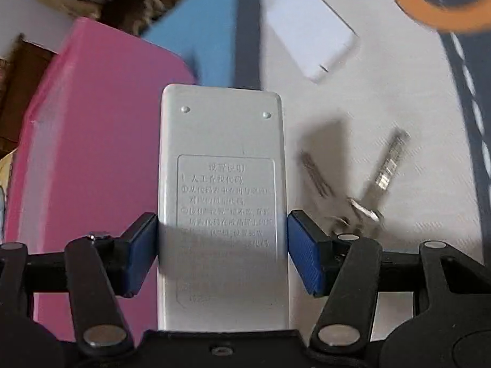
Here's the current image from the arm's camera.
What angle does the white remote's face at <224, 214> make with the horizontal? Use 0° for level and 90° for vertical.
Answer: 57 degrees
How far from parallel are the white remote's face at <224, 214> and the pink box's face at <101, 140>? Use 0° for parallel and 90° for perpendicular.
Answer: 34 degrees
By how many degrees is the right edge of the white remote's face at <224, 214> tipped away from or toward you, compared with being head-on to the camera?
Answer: 5 degrees away from me
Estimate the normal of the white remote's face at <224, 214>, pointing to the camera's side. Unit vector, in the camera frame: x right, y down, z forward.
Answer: x=0.14, y=-0.16, z=-0.98
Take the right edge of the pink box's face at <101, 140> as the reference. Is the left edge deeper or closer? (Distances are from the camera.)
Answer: Closer
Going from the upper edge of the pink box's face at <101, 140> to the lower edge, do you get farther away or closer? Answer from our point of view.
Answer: Closer
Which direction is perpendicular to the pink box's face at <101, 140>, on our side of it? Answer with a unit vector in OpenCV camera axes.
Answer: x=0.65, y=-0.26, z=-0.72
